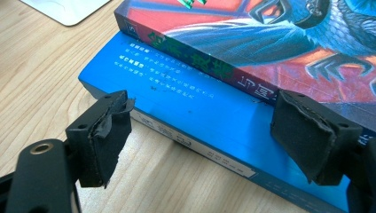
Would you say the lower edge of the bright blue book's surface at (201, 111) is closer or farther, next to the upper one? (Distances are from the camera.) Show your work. Normal (right, down, forward): [-0.04, -0.43, -0.90]
Result: closer
